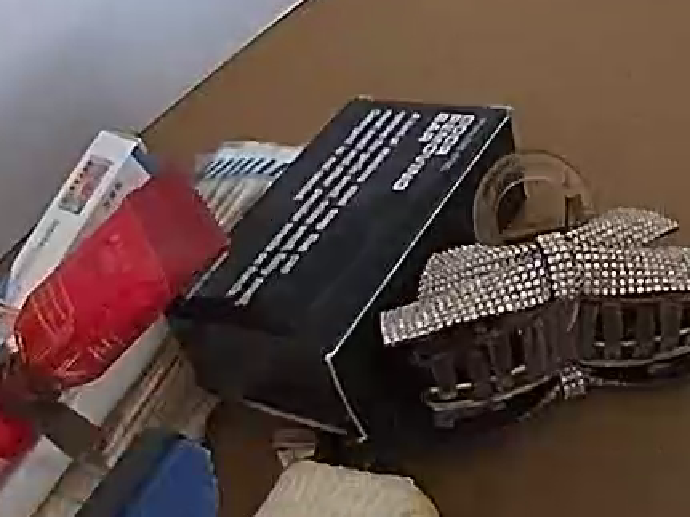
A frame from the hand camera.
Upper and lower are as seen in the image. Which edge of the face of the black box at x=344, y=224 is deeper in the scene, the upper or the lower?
Upper.
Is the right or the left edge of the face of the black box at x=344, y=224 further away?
Left.
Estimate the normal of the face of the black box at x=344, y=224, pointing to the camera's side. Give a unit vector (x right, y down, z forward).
(-0.32, -0.69, -0.65)
